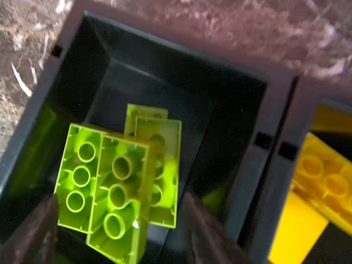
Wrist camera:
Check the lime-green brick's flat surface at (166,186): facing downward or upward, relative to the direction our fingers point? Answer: upward
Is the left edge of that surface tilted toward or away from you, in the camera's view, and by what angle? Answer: toward me by 8 degrees
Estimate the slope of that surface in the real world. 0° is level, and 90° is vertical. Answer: 5 degrees
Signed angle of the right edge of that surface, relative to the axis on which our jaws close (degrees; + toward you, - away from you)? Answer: 4
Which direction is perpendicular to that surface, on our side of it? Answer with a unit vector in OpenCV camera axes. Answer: (0.20, 0.04, -0.98)
